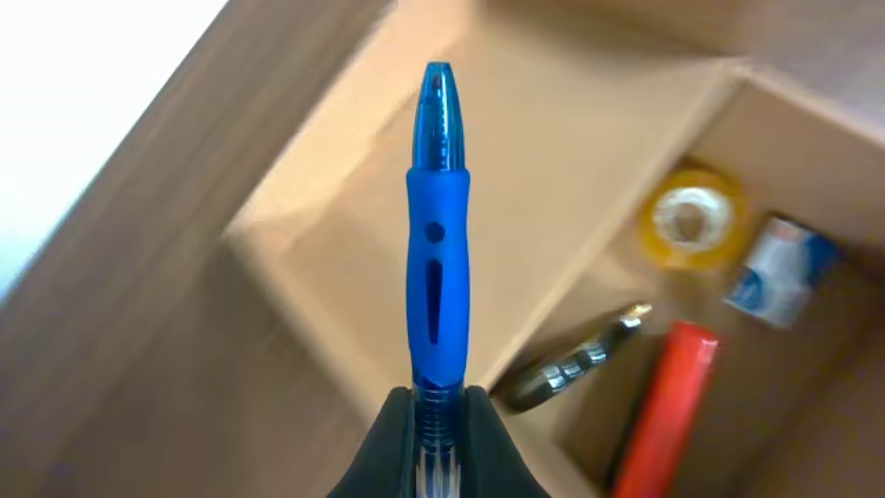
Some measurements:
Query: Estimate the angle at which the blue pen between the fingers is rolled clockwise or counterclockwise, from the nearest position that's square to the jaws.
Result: 0°
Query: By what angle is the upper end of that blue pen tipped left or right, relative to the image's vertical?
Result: 0°
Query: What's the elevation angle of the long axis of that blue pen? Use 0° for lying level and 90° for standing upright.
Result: 15°
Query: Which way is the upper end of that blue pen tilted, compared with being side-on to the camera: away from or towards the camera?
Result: towards
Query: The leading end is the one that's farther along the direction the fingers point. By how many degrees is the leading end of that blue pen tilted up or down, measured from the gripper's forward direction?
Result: 72° up
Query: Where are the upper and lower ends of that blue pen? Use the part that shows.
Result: (439, 63) and (437, 495)
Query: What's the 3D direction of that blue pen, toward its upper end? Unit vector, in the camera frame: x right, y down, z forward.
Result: [0.00, -0.99, -0.14]
